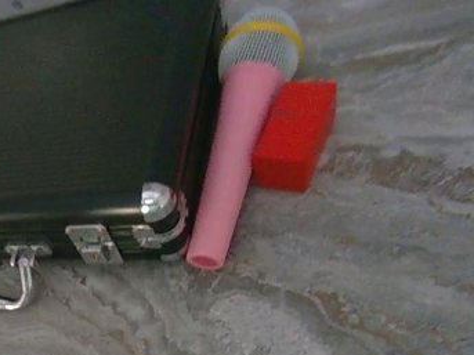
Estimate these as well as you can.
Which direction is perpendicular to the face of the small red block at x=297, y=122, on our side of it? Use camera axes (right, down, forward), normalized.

(-0.12, -0.62, -0.77)

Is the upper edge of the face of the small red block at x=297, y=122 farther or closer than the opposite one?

Farther

